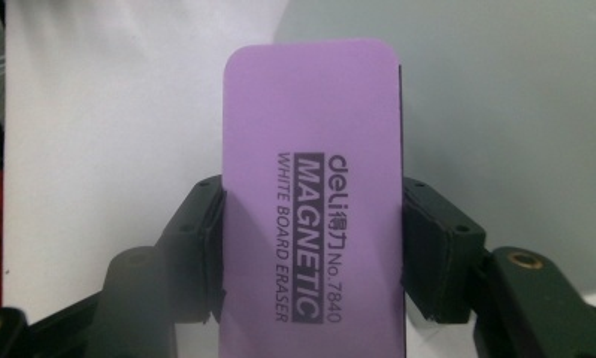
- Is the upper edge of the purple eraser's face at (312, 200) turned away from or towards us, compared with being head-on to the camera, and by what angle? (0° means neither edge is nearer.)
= 3° away
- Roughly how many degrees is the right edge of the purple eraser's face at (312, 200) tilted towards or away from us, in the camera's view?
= 0°
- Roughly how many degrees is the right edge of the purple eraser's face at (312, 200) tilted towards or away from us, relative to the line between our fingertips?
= 7° towards
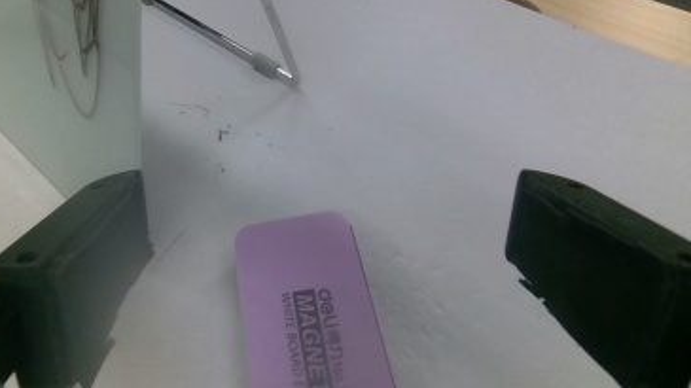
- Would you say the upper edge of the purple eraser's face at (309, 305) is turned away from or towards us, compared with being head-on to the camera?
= Away
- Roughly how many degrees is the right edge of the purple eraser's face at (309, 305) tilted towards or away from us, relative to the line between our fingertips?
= 3° towards
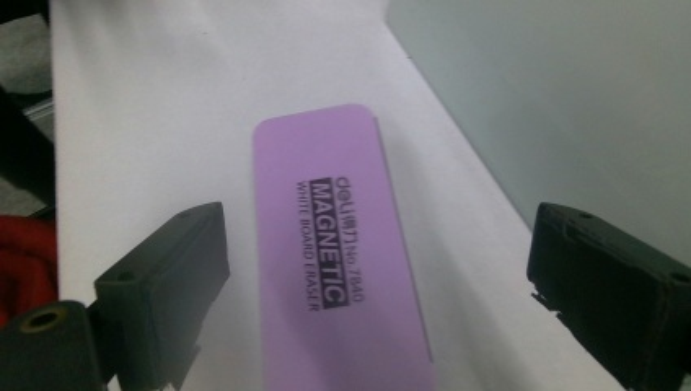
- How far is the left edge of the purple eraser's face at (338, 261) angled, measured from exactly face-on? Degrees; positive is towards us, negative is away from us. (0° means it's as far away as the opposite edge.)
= -6
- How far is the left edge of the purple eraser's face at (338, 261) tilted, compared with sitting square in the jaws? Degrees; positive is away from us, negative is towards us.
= 6
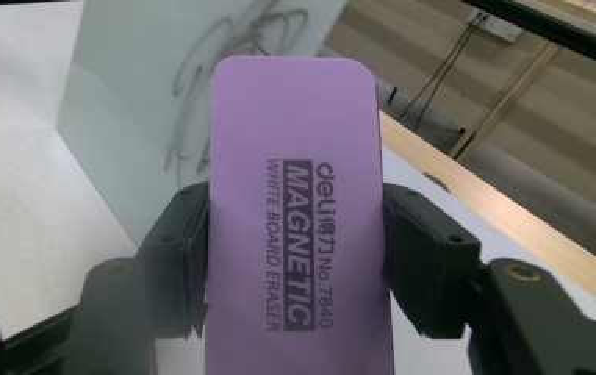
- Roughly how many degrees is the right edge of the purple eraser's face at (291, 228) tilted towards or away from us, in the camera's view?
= 6° away
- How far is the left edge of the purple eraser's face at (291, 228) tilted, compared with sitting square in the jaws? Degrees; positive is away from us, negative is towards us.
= -1
